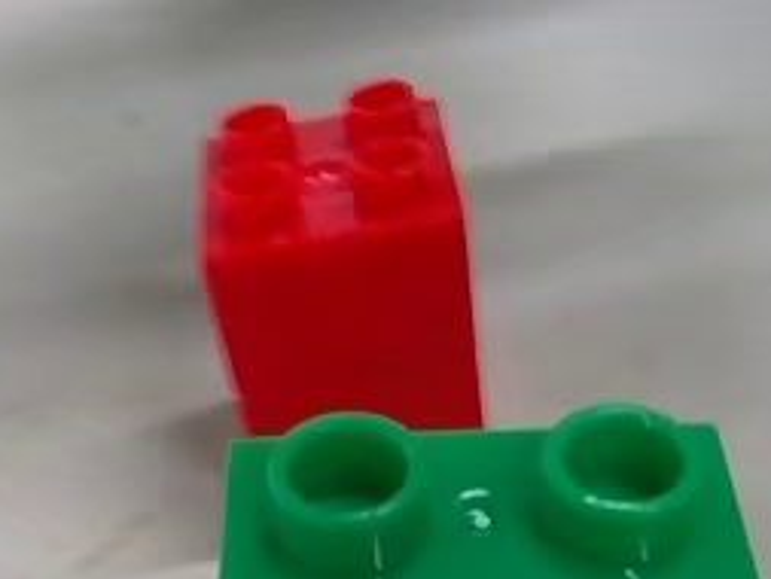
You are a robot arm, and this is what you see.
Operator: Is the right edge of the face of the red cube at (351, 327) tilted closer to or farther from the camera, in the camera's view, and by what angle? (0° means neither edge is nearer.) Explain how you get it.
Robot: Normal (right, down, forward): (0.11, 0.40, -0.91)
Result: 6° farther from the camera
